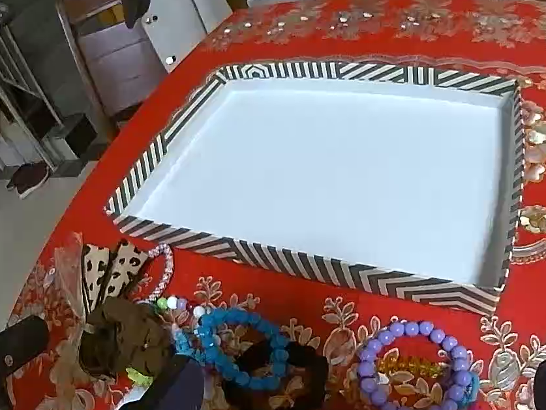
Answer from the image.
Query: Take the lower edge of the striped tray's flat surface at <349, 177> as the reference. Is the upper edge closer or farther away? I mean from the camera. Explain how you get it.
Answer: Normal (right, down, forward): [-0.29, -0.65, -0.70]
Result: Farther away.
